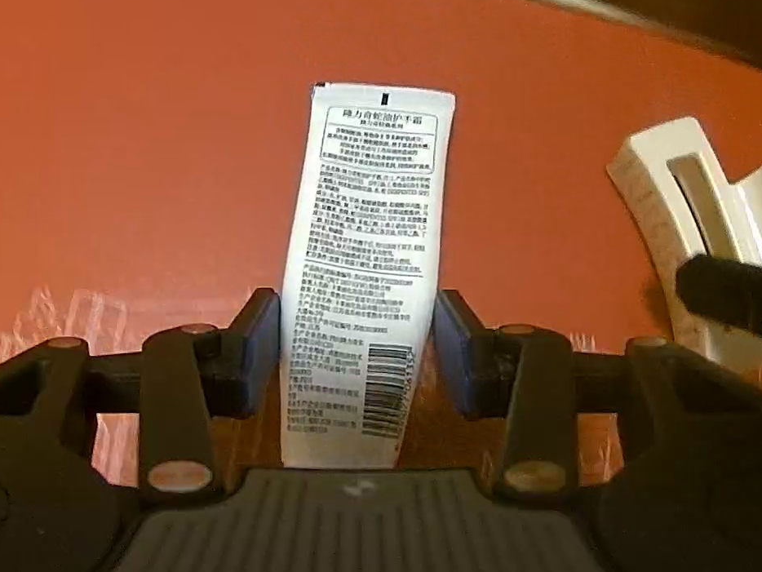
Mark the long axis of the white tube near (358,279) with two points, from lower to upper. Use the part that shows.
(336,473) and (379,84)
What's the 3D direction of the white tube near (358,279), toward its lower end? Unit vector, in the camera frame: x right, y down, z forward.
(-0.10, 0.99, -0.12)
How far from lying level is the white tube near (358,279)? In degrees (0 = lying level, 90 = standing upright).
3°
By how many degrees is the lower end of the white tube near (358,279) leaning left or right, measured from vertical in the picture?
left by 6°
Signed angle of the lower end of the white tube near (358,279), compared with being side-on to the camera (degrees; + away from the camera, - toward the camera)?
-8
